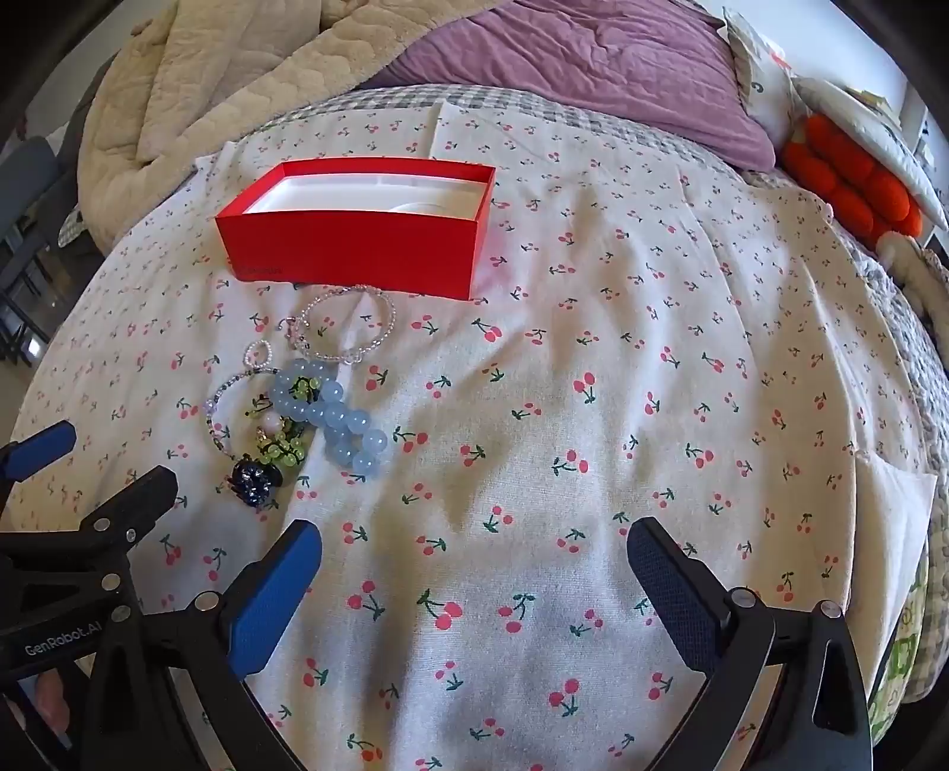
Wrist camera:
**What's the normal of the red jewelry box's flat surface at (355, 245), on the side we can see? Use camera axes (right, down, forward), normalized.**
x=-0.14, y=0.80, z=-0.59

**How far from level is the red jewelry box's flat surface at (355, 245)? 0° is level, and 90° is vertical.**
88°

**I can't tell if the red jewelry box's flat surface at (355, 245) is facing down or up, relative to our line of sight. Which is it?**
down

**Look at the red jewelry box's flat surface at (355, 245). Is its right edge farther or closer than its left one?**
closer

